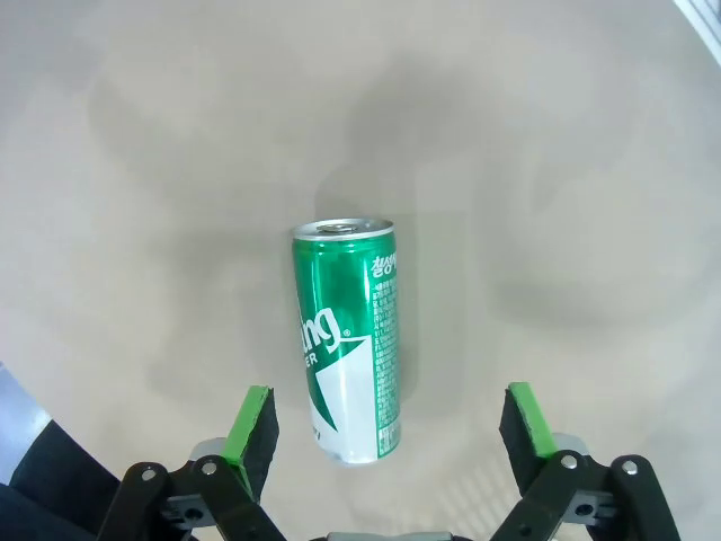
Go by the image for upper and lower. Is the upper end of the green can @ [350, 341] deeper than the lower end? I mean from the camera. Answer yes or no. no
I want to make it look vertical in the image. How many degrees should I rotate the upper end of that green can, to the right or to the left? turn it right by 4°
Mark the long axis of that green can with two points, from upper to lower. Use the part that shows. [342, 218] and [359, 463]
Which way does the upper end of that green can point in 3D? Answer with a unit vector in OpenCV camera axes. [-0.06, -0.97, -0.25]
